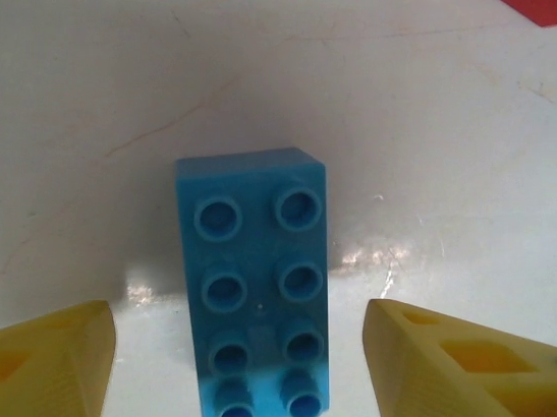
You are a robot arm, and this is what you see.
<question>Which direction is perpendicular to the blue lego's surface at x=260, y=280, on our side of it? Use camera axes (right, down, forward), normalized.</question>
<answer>[0.22, 0.31, -0.93]</answer>
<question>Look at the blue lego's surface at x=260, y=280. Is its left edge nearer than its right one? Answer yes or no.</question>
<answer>yes</answer>
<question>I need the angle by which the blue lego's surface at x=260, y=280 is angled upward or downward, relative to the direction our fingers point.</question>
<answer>12 degrees up</answer>
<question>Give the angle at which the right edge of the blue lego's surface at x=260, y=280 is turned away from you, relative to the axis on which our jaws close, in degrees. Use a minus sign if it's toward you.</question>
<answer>7</answer>
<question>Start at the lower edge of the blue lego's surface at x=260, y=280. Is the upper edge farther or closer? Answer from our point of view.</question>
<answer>closer</answer>
